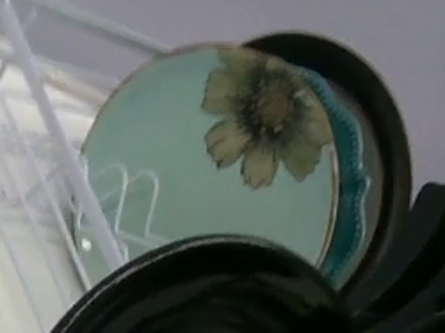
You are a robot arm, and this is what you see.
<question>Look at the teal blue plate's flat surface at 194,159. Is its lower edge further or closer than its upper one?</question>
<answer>Closer</answer>
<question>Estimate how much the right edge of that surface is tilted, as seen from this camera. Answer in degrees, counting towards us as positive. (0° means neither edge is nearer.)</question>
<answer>22</answer>
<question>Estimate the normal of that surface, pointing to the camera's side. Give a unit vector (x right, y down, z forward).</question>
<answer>[-0.33, -0.21, -0.92]</answer>
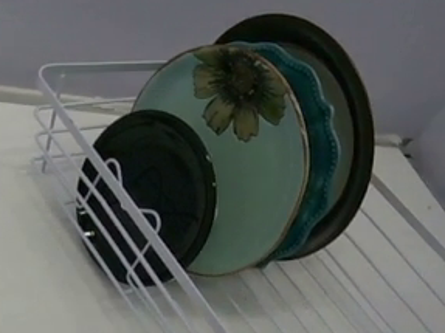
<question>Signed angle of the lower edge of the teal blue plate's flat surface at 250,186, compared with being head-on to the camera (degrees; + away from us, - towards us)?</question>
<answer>-7</answer>
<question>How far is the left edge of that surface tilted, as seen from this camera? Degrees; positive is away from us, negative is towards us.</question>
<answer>31</answer>
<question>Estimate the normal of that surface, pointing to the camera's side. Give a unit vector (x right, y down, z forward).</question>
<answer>[-0.55, -0.13, -0.82]</answer>
